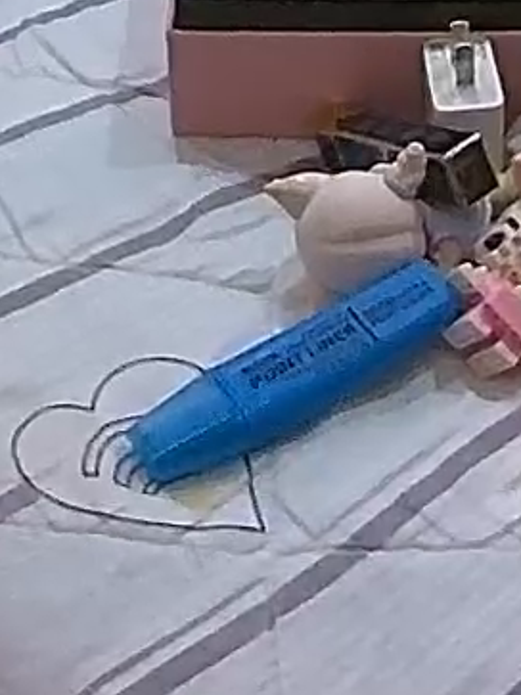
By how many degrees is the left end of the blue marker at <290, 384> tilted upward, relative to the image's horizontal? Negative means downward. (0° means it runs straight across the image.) -28
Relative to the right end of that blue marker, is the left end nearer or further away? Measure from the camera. Nearer.
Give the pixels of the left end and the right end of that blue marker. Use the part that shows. <115, 473> and <461, 287>
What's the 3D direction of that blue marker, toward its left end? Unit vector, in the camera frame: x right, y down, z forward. x=-0.84, y=0.46, z=-0.29
